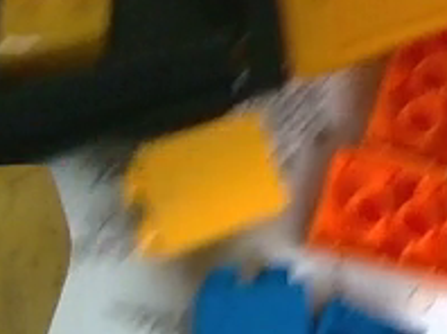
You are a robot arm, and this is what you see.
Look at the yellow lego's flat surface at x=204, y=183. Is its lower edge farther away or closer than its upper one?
Closer.
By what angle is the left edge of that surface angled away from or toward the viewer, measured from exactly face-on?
Toward the viewer by 2 degrees.
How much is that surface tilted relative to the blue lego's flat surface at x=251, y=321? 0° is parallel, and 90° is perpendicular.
3 degrees.
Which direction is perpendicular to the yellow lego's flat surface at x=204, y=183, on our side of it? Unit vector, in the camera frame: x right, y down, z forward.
x=0.05, y=-0.19, z=-0.98
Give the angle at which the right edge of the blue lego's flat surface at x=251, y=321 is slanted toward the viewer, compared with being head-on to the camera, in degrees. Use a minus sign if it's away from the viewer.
-5
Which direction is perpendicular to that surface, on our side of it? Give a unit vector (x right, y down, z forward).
x=0.05, y=-0.23, z=-0.97
